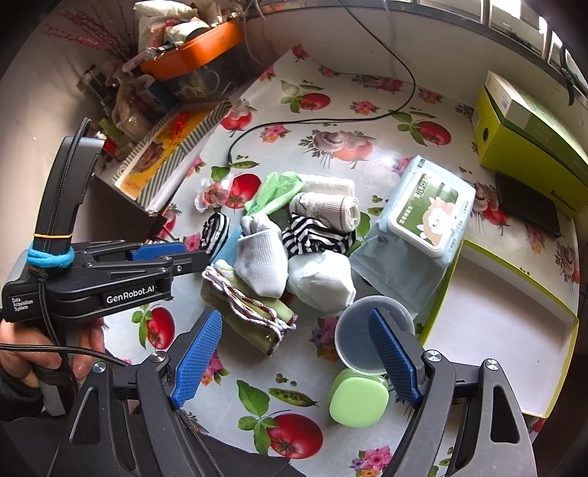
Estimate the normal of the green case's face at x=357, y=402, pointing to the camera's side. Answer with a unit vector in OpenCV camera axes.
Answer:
[-0.23, -0.41, -0.88]
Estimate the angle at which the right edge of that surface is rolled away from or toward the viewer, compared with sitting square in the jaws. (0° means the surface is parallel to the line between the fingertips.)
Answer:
Toward the viewer by 14 degrees
